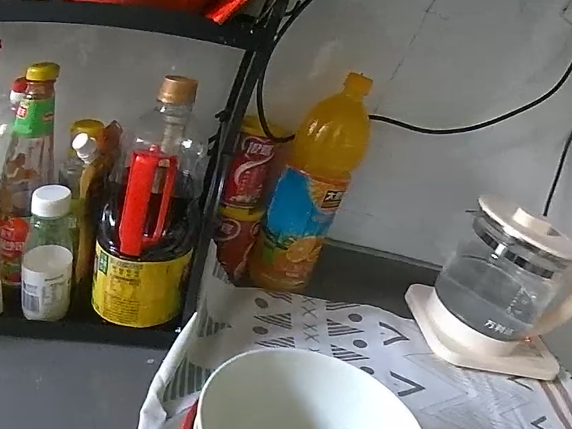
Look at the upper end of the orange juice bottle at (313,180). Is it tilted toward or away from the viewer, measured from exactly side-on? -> toward
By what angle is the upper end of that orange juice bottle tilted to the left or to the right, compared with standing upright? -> right by 1 degree
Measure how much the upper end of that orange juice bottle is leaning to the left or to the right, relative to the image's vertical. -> right by 22 degrees
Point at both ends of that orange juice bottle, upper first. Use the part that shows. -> (361,74) and (272,289)
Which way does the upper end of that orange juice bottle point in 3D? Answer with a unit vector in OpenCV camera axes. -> x=0.31, y=-0.90, z=-0.30
